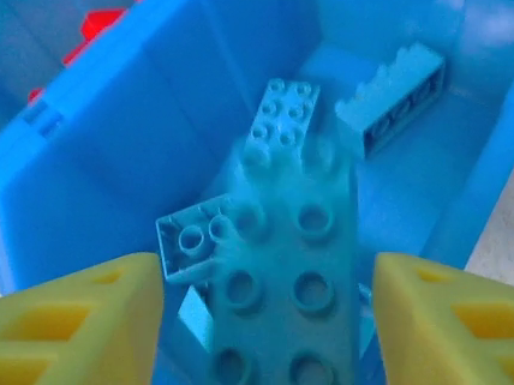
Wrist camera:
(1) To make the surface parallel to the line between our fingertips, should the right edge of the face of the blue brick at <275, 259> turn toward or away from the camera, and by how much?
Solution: turn it away from the camera by 9°
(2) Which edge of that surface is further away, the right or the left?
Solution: left
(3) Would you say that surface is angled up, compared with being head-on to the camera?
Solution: yes
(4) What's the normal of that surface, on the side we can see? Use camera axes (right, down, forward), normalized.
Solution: [-0.17, -0.38, -0.91]
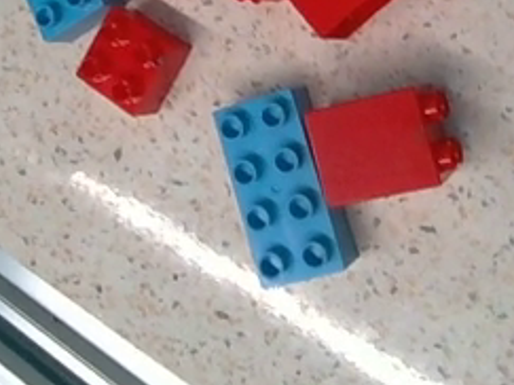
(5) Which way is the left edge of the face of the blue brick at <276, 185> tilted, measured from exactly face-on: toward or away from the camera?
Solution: away
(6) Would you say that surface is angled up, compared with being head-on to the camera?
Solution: no
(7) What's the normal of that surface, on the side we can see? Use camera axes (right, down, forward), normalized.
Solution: [-0.34, 0.14, -0.93]
